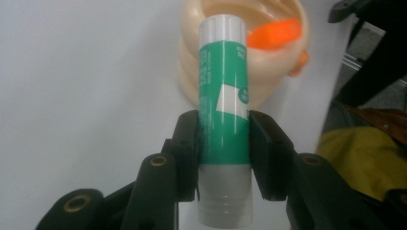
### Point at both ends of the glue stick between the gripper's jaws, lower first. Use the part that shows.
(225,227) and (222,14)

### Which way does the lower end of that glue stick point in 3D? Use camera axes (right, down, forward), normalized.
(0.00, 0.98, -0.17)

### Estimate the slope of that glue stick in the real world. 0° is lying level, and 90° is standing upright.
11°

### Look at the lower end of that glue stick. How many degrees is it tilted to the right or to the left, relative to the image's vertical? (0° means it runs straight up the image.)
1° right

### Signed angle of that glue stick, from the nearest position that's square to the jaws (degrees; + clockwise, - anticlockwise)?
0

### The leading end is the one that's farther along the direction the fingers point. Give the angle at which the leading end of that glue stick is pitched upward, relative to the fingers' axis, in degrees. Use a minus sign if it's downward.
62

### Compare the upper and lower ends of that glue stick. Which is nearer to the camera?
lower

